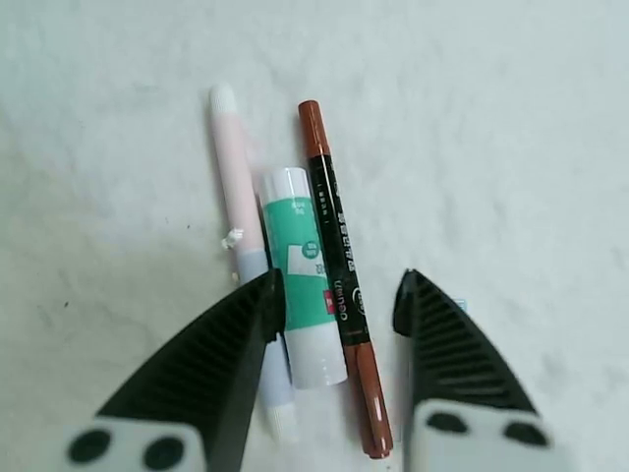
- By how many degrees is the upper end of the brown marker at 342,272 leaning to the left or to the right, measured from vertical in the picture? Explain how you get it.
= Ends: upper 306,100; lower 381,458
Result: To the left by 12 degrees.
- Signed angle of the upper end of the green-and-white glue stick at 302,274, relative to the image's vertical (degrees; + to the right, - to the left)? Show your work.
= Ends: upper 282,167; lower 322,386
Result: -11
